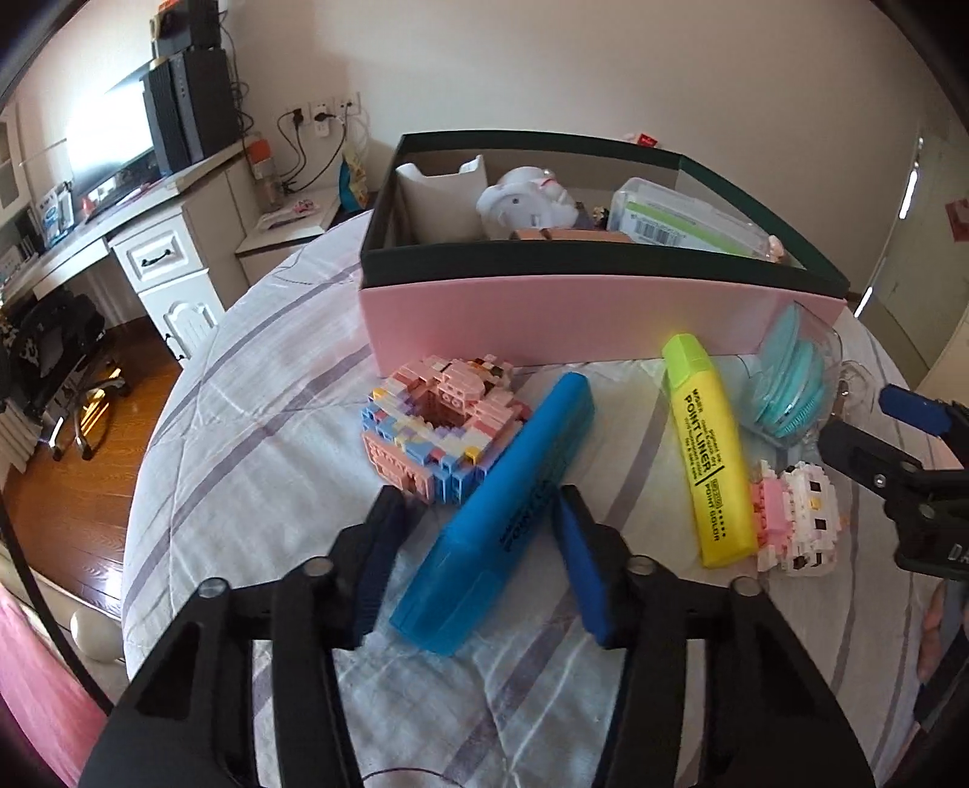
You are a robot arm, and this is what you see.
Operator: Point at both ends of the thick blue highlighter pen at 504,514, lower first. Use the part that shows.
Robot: 415,643 and 586,377
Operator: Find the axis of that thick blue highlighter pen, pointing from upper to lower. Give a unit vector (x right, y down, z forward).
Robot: (-0.52, 0.64, -0.57)
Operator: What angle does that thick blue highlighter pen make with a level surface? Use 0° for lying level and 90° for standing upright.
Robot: 0°
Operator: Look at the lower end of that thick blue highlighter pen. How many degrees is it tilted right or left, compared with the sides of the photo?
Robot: left by 33°
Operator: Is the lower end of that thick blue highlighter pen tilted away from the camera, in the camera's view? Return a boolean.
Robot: false
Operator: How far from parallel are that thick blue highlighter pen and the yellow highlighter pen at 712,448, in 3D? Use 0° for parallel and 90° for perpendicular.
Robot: 25°
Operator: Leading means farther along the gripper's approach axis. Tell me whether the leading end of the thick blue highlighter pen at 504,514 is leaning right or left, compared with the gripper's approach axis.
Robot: right
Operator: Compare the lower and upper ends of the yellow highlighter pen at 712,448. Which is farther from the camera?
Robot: upper
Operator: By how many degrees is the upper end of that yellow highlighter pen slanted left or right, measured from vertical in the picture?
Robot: left by 12°
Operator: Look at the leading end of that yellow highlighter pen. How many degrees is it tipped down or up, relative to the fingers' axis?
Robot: up by 37°
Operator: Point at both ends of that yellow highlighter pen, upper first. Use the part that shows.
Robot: 679,334 and 730,564
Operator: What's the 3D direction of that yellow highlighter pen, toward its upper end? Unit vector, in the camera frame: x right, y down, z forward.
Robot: (0.11, -0.78, 0.61)
